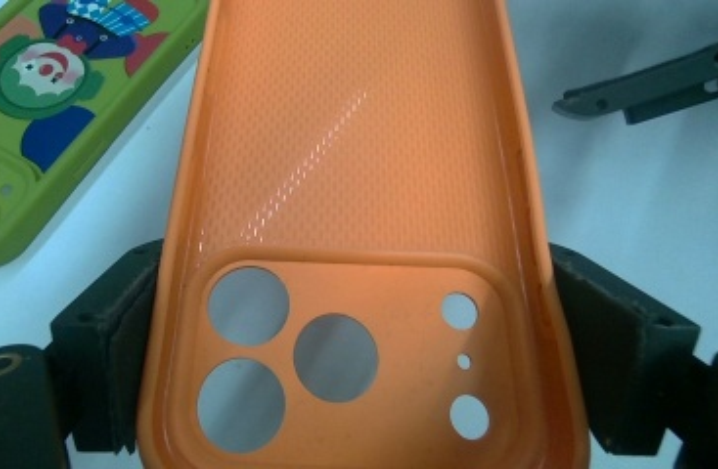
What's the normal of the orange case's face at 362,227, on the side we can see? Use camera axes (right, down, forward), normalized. (0.11, -0.36, -0.92)
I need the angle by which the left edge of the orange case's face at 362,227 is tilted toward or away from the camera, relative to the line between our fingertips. 0 deg.
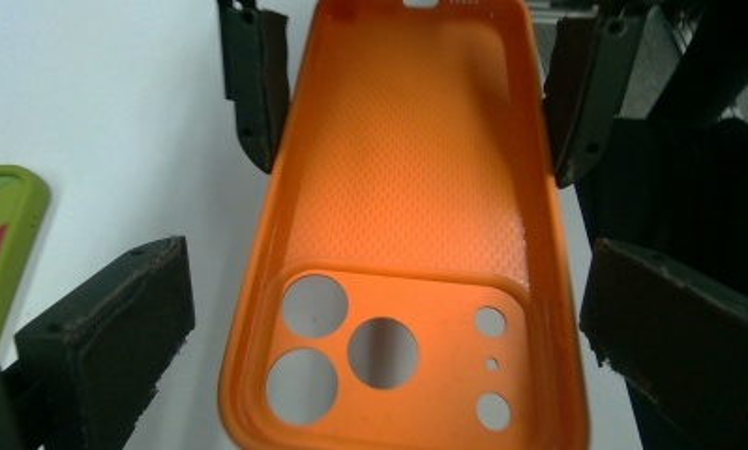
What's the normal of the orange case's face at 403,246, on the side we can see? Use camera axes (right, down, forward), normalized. (0.01, -0.45, -0.89)
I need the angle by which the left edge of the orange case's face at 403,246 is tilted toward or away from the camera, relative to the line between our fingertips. Away by 2 deg.
